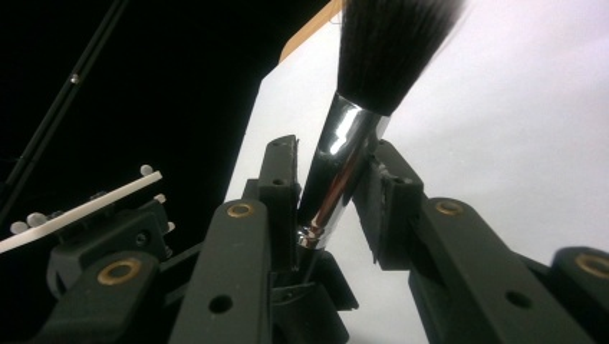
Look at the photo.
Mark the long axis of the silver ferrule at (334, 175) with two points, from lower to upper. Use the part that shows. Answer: (305, 246) and (363, 103)
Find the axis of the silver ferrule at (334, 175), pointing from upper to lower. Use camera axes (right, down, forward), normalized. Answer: (-0.33, 0.88, 0.33)
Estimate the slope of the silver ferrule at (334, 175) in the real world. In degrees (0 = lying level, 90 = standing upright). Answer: 14°.
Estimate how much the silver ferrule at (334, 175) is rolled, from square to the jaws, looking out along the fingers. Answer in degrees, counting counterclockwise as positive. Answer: -19
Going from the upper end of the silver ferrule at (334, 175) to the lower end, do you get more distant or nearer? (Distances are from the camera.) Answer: More distant.
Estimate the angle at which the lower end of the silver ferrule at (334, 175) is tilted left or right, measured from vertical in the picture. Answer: 22° left.
